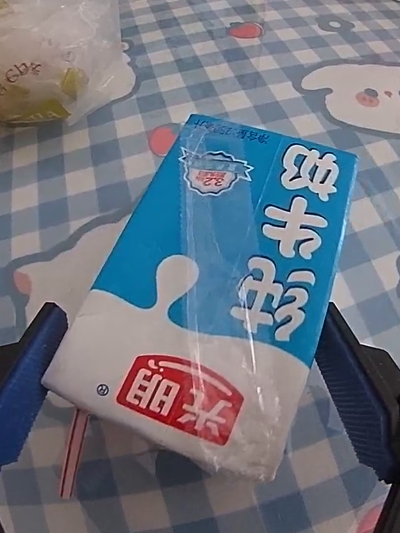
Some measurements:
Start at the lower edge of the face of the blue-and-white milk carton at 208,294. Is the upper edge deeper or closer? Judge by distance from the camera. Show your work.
Normal (right, down, forward): [-0.03, -0.39, -0.92]
Result: Deeper

